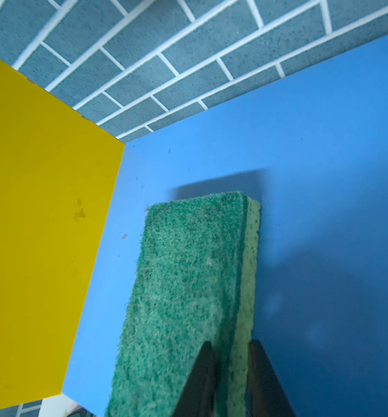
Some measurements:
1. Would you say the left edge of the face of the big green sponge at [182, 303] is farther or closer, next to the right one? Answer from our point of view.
Farther
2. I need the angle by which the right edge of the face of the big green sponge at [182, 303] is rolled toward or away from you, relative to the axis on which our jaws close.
Toward me by 32 degrees
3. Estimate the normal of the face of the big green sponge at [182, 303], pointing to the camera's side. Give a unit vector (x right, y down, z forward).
[-0.63, -0.35, -0.70]
